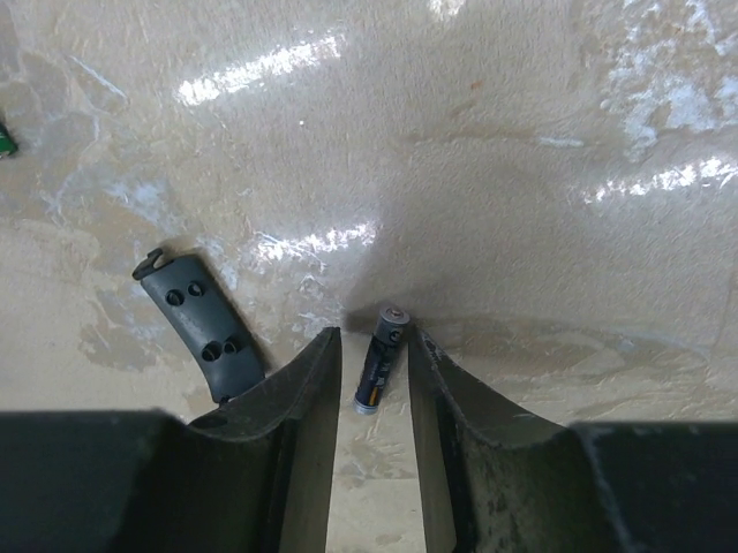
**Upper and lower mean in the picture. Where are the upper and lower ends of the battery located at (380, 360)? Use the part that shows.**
(398, 308) and (361, 414)

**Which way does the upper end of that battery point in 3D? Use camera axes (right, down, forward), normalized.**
x=0.26, y=-0.86, z=-0.44

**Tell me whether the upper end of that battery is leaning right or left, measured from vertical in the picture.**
Right

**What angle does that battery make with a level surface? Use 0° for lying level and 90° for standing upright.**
4 deg

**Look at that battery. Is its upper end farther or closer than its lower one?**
Closer

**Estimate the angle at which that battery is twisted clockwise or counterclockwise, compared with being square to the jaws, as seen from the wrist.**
17 deg clockwise

